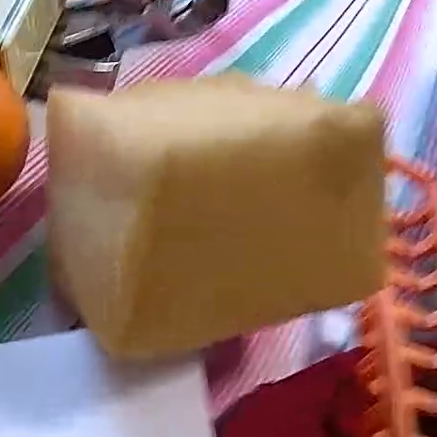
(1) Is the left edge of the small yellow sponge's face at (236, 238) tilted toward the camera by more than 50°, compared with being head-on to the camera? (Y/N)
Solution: N
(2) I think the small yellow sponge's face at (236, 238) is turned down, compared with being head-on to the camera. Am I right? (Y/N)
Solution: Y
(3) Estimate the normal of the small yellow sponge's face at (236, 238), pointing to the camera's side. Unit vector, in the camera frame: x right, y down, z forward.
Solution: x=0.46, y=0.24, z=-0.86
